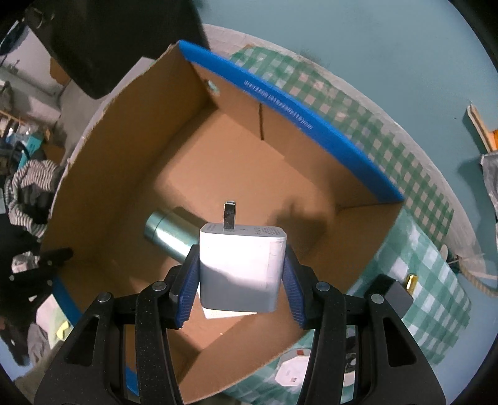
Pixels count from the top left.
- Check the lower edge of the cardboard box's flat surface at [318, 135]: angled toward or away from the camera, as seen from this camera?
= Away from the camera.
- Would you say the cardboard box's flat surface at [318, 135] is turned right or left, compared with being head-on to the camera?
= Left.
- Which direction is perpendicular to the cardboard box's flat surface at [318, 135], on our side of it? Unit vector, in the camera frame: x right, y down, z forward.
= (-0.66, 0.75, -0.06)
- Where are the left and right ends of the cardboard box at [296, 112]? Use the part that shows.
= [175, 48] and [396, 207]
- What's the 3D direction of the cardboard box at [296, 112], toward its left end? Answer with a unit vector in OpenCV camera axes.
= (-0.75, -0.65, 0.09)
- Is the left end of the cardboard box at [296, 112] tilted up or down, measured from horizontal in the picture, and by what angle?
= Up by 36 deg.
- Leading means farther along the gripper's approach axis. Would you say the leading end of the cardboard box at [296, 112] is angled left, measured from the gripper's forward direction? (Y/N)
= Y
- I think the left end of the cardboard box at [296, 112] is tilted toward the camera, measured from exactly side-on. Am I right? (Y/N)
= N
